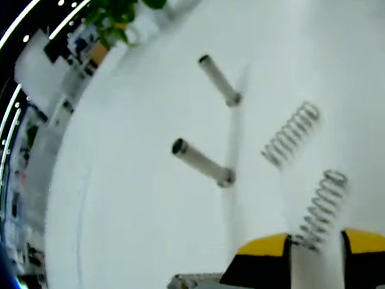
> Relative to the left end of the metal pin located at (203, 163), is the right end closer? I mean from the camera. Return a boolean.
False
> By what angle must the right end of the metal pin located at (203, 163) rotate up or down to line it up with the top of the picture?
Turn it 34° up
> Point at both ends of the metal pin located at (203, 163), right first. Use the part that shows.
(233, 182) and (173, 143)
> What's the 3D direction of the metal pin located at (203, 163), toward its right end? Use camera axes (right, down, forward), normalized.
[0.63, 0.45, 0.63]
